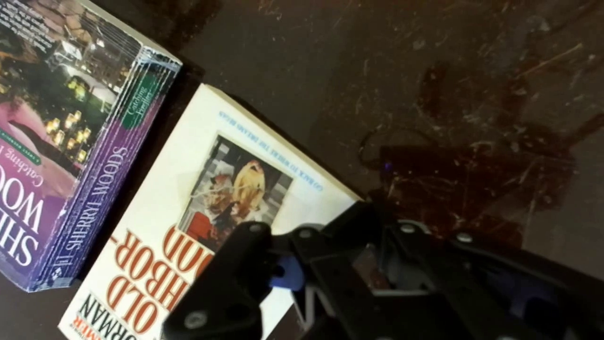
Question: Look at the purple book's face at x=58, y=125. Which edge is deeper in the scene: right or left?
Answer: the left edge

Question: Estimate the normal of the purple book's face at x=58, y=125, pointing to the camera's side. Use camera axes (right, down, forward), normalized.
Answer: (-0.25, 0.01, -0.97)

